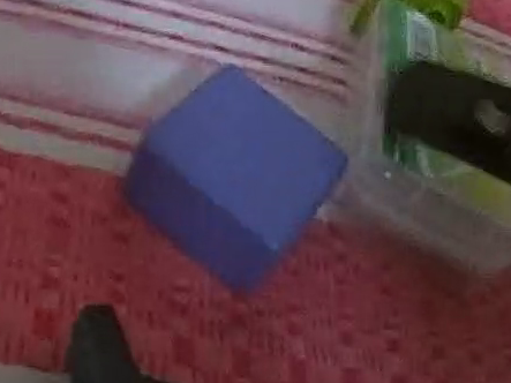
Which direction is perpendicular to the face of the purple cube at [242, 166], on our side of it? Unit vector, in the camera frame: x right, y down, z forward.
[0.41, -0.57, -0.72]
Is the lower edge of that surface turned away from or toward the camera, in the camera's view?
toward
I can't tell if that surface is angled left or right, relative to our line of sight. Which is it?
right
